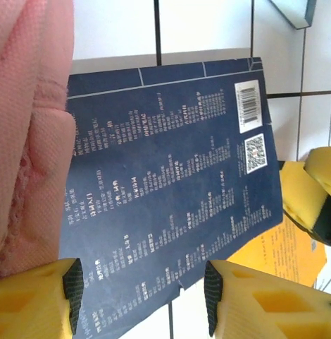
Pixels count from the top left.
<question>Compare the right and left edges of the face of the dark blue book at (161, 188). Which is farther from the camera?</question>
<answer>Right</answer>
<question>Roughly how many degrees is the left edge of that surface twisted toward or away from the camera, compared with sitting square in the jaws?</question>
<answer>Toward by 37 degrees</answer>
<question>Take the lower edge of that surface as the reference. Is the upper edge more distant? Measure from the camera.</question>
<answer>Nope</answer>
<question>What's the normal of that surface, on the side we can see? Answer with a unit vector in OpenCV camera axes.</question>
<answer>[0.67, 0.07, -0.74]</answer>
